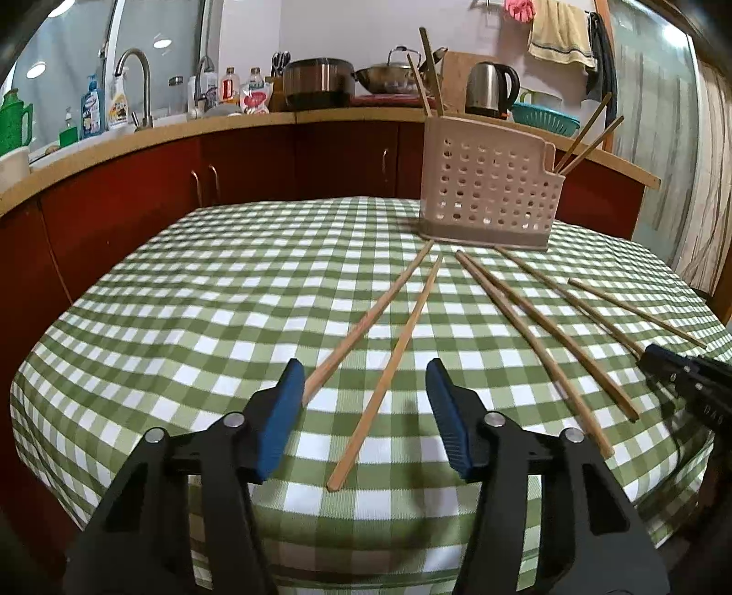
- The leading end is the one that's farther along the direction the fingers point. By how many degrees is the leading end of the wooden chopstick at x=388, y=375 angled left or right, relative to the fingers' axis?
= Right by 24°
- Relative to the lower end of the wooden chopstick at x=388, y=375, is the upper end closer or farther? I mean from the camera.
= Farther
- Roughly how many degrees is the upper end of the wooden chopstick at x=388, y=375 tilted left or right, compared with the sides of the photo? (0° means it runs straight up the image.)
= Right by 25°
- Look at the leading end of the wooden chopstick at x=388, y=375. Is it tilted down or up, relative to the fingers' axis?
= Up
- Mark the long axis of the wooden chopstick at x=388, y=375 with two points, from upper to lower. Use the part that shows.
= x=440, y=254 and x=329, y=490
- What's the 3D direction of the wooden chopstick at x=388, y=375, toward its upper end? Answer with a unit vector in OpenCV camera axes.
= x=0.38, y=-0.52, z=0.76
